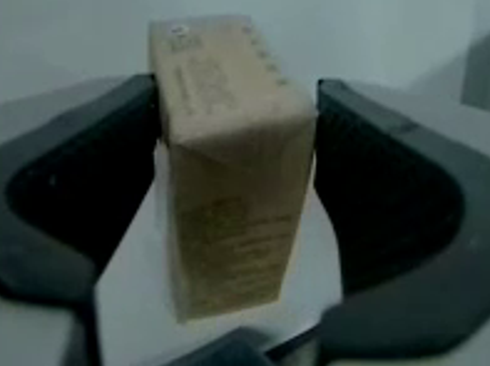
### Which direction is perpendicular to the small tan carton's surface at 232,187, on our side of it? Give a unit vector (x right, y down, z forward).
x=0.21, y=0.79, z=-0.58

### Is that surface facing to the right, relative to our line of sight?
Yes.

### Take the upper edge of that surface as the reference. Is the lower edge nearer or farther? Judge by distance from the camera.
Farther.

